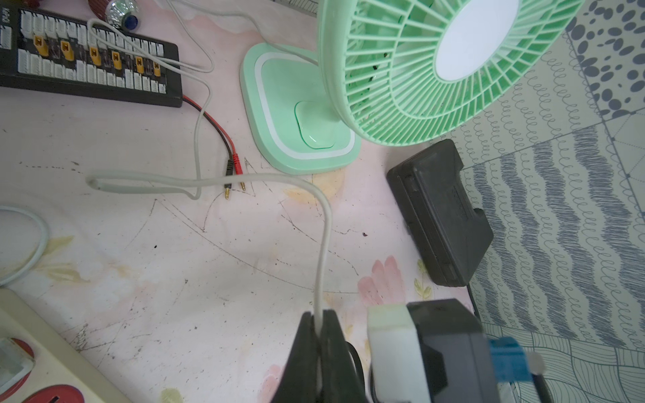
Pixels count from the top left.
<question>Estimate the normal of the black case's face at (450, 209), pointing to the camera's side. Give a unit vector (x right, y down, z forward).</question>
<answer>x=0.54, y=-0.21, z=-0.81</answer>
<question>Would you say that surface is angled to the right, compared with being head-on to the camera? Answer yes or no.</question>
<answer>yes</answer>
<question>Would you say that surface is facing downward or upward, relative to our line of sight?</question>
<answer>up</answer>
